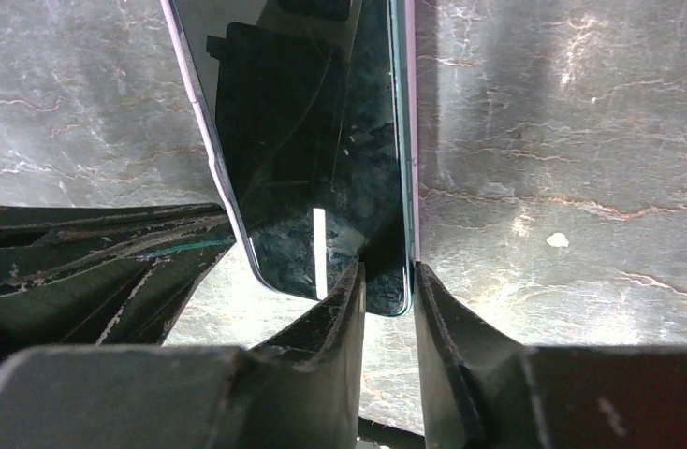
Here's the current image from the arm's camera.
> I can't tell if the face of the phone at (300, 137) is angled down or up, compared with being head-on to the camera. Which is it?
Down.
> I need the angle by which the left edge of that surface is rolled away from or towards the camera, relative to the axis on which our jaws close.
Away by 14 deg.
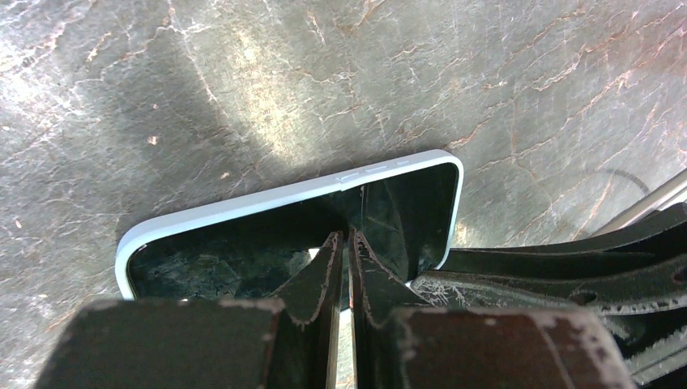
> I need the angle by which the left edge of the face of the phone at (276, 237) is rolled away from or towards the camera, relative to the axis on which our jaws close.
Towards by 28 deg.
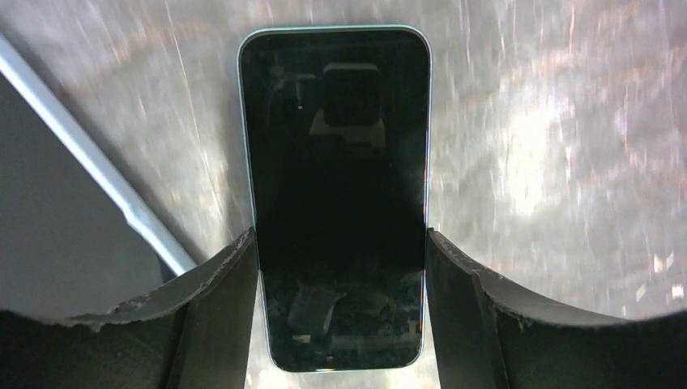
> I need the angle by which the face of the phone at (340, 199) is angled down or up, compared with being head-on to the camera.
Down by 15 deg.
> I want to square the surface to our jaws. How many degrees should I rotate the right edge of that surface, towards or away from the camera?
Turn it towards the camera by 3 deg.
